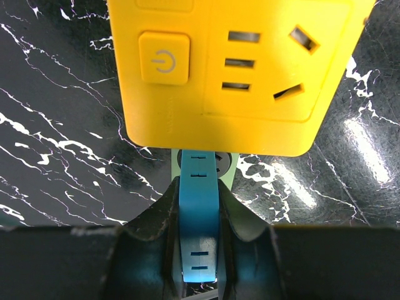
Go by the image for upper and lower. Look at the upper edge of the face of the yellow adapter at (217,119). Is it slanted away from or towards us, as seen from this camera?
towards us

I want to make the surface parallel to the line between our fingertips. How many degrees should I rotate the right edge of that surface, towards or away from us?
turn it away from us by 1 degree

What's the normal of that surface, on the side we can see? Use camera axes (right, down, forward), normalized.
(-0.03, 0.63, -0.78)

